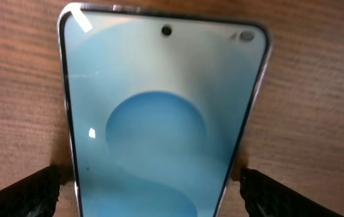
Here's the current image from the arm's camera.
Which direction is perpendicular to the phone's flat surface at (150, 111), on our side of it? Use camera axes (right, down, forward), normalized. [0.11, 0.40, -0.91]
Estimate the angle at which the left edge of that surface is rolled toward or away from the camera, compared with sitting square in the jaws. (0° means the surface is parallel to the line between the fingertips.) Toward by 2 deg
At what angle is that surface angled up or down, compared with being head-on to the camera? Down by 24 deg
